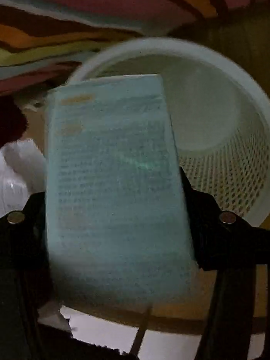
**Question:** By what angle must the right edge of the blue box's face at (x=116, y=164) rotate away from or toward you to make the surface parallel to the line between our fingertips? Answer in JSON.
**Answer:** {"turn": "away", "degrees": 4}

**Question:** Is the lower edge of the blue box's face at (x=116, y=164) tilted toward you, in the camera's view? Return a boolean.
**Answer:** True

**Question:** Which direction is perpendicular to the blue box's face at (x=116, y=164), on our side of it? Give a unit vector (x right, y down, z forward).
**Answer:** [-0.01, -0.14, -0.99]

